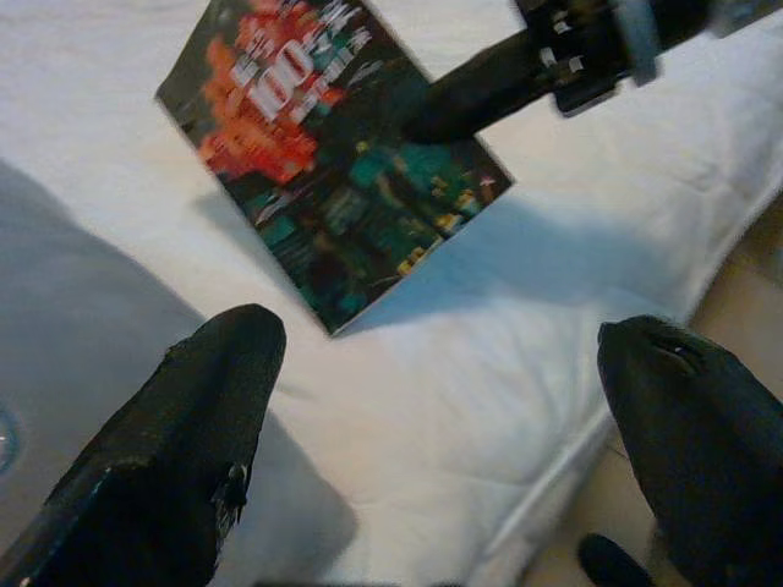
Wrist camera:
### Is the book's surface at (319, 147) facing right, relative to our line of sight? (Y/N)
N

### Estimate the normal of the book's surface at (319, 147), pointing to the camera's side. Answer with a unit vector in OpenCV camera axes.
[-0.42, 0.23, -0.88]

